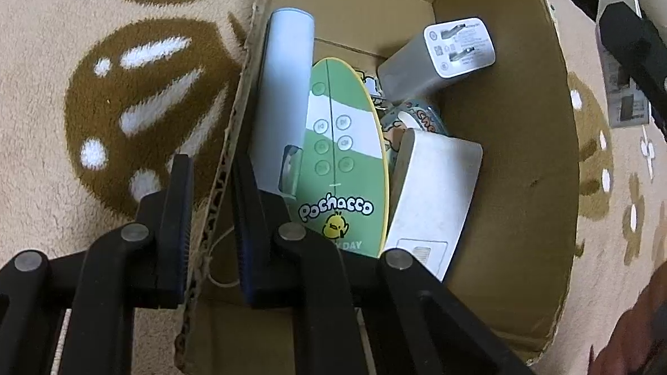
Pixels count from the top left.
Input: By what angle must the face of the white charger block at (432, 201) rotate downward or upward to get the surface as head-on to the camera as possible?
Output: turn it up by 13°
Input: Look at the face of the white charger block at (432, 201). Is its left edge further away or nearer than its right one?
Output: nearer
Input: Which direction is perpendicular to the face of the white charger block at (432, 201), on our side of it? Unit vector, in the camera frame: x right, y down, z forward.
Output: [0.28, 0.16, -0.95]
